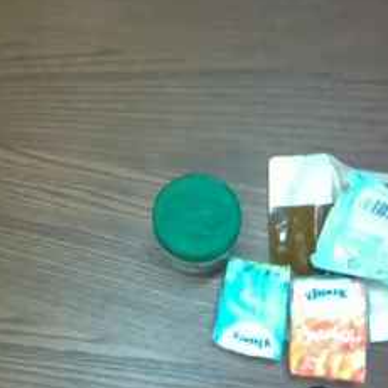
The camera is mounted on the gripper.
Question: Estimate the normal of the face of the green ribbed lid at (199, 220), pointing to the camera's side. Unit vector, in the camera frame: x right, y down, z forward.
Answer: x=0.01, y=-0.26, z=-0.97

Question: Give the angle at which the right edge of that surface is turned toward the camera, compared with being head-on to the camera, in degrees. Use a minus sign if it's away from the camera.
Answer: -1

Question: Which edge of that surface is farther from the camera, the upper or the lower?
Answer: upper

